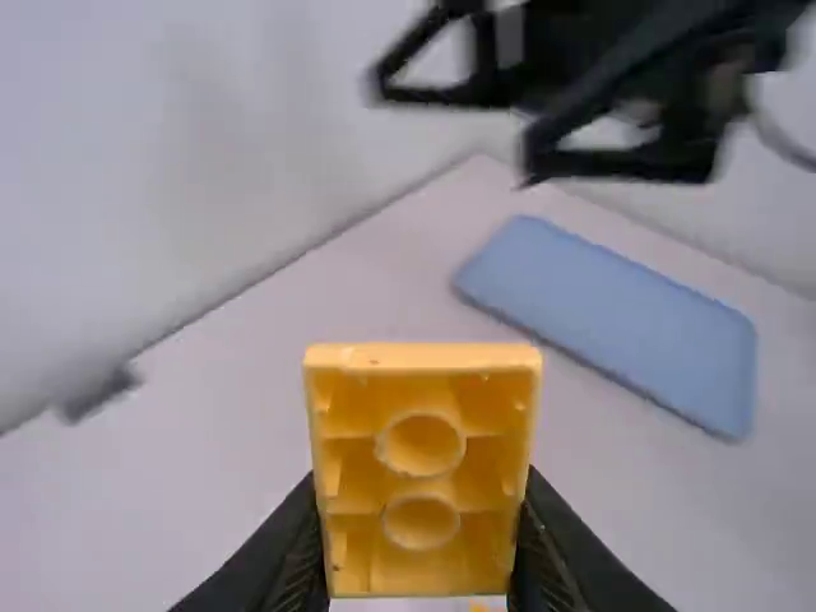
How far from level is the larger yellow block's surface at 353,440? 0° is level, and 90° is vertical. 70°.
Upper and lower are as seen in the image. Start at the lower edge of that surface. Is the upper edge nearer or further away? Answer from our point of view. Nearer.
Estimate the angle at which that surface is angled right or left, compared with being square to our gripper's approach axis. 1° right.
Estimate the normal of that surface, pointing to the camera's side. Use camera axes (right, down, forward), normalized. [-0.01, 0.35, -0.94]
